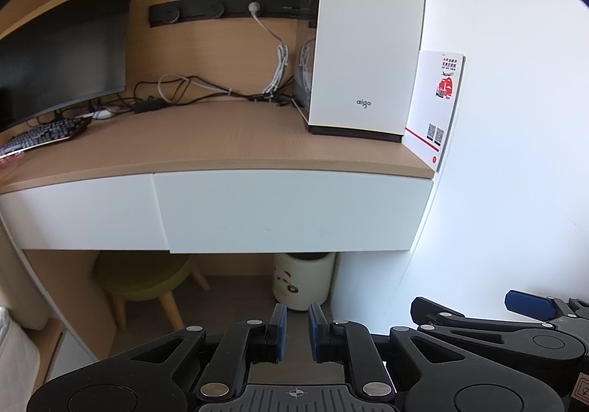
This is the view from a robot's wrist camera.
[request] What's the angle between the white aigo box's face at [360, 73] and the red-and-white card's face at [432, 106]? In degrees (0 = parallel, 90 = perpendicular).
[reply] 88°
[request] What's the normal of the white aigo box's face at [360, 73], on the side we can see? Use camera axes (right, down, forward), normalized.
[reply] (0.06, 0.53, -0.84)
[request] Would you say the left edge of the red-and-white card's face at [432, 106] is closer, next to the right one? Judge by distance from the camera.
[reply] no
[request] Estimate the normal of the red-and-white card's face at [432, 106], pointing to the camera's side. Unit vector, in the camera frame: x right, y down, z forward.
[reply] (-0.99, 0.00, -0.12)
